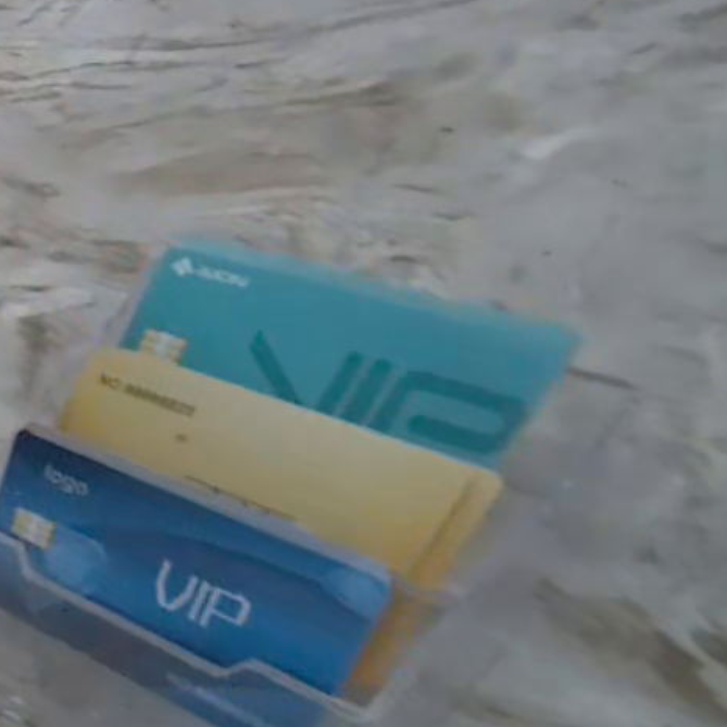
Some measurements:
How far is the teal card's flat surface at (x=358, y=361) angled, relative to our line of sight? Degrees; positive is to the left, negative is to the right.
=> 12
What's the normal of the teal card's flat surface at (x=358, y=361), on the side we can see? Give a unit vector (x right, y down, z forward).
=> (-0.20, -0.11, -0.97)
